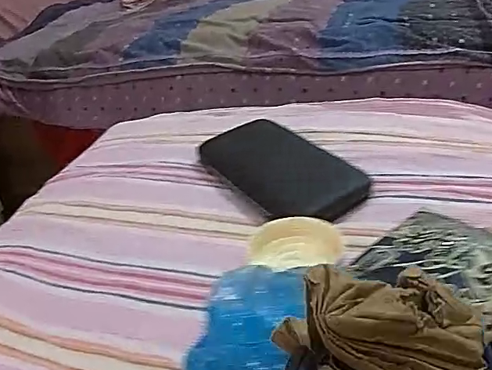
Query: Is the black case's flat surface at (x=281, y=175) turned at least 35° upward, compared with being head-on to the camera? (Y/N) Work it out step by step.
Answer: Normal (right, down, forward): (-0.17, -0.80, -0.57)
Result: Y
